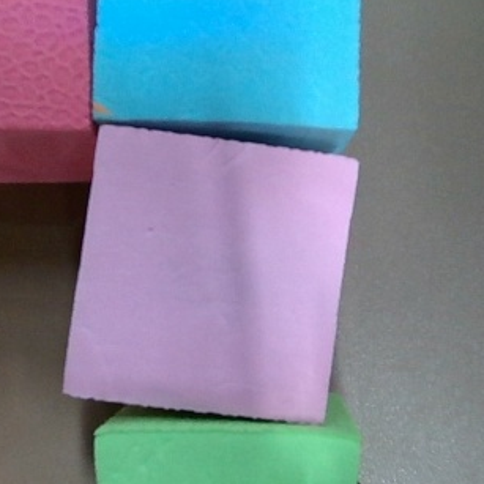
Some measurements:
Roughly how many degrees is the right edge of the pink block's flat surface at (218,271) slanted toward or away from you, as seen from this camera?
2 deg toward
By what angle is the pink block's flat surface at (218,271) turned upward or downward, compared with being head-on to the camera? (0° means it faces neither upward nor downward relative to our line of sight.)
3 deg up
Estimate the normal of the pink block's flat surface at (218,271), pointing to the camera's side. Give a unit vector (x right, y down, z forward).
(0.01, -0.10, -1.00)
